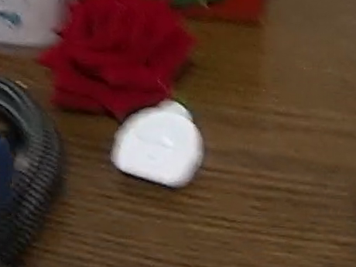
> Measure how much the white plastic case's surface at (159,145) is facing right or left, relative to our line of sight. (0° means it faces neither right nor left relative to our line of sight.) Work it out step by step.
Normal (right, down, forward): x=-0.09, y=-0.51, z=-0.86
Result: Left by 8 deg.
